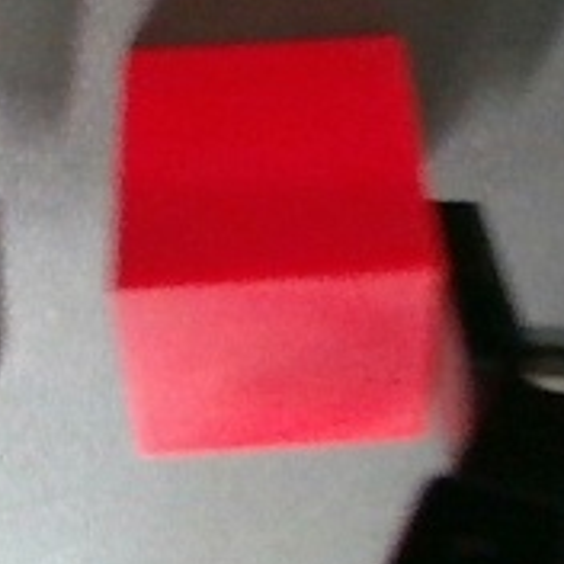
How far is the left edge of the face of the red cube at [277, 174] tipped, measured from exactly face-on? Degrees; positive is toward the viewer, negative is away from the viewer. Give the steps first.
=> Normal (right, down, forward): (0.00, -0.58, -0.82)
Result: 0
